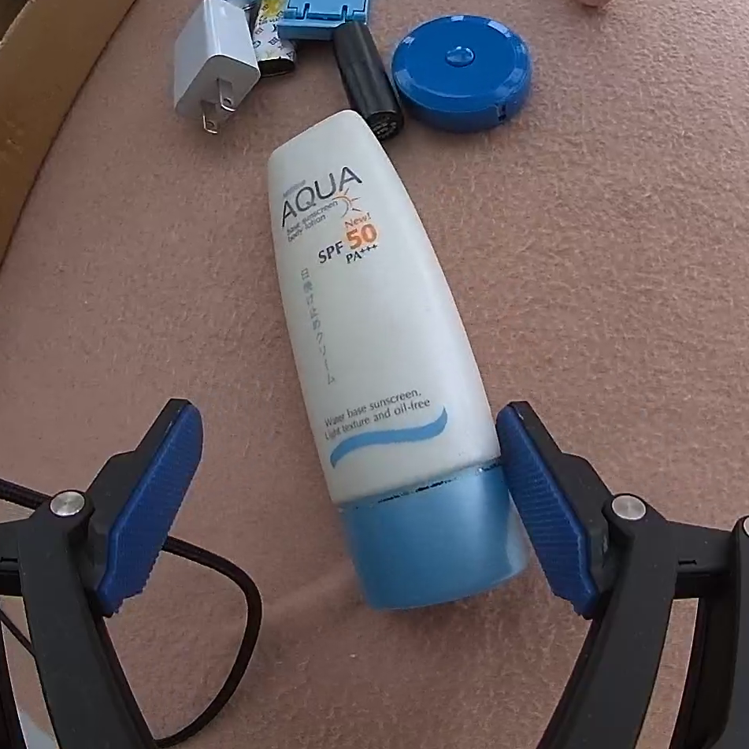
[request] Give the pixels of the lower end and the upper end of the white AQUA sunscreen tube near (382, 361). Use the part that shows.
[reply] (450, 600) and (312, 120)
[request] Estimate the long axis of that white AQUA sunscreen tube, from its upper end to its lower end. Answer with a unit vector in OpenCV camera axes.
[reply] [0.26, 0.93, -0.26]
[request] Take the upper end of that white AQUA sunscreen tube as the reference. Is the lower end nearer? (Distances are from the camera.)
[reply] Yep.
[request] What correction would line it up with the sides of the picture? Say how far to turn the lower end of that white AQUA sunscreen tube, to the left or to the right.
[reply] Turn it 16° left.
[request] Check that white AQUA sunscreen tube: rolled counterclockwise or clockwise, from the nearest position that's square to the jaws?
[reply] CCW.
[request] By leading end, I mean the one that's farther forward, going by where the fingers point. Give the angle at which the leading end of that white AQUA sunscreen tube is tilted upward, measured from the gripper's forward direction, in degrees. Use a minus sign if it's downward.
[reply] 47
